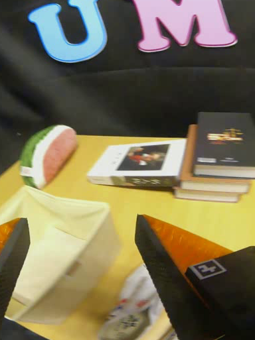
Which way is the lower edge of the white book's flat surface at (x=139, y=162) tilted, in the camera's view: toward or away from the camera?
Toward

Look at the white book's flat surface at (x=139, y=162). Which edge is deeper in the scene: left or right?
Left

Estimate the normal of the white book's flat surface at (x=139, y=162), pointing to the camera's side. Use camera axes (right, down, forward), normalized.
x=-0.30, y=-0.77, z=-0.57

